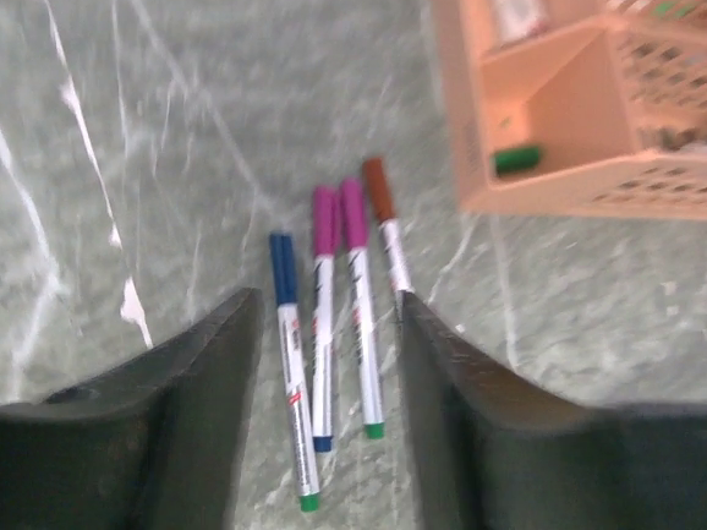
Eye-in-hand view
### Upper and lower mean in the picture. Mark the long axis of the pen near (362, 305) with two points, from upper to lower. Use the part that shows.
(350, 178) and (375, 438)

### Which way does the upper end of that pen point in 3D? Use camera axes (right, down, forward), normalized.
[-0.09, -0.97, 0.22]

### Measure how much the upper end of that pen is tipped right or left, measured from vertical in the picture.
5° left

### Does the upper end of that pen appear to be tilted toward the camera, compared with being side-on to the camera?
nope

